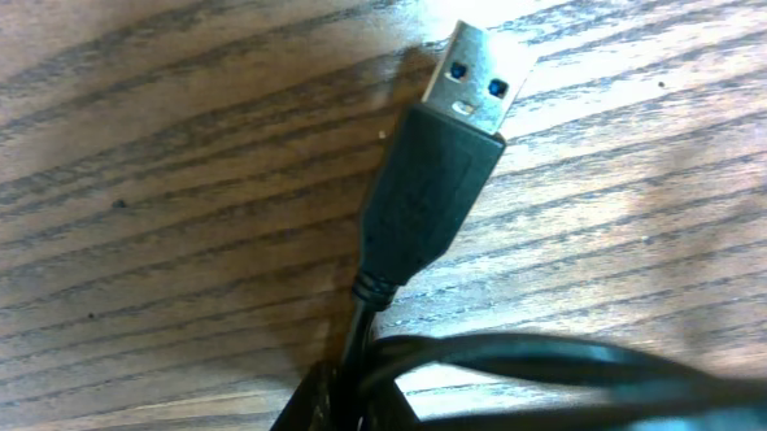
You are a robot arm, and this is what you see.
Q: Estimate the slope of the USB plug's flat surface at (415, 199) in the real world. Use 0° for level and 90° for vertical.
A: 13°
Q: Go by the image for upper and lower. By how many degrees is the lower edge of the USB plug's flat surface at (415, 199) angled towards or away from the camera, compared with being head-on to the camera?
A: away from the camera by 15°
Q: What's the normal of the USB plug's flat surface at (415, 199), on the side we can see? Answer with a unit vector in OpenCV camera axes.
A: [-0.10, 0.30, -0.95]
